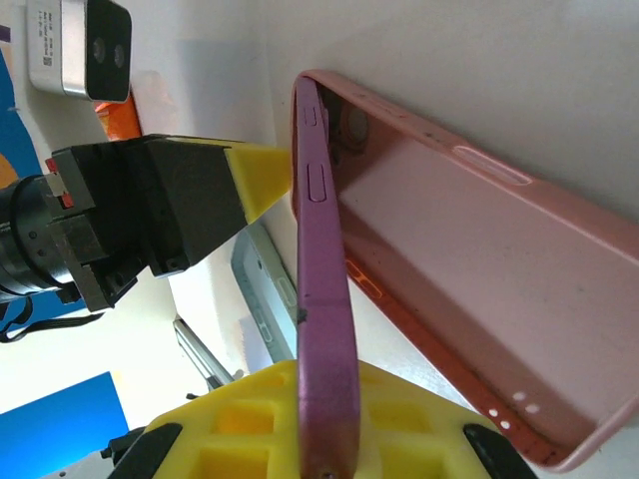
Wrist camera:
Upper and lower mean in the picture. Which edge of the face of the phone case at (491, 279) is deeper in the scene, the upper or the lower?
the lower edge
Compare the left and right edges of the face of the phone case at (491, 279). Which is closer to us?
the right edge
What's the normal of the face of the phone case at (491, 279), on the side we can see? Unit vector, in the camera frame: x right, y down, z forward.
x=-0.83, y=0.19, z=-0.52
